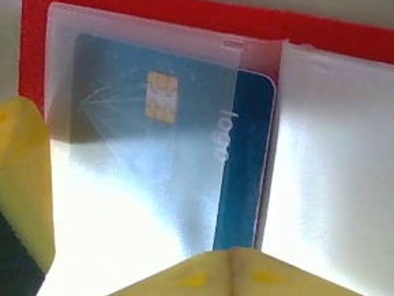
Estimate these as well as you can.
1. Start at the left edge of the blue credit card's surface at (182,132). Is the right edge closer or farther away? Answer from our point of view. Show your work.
Normal (right, down, forward): (-0.53, 0.26, -0.81)
Result: closer
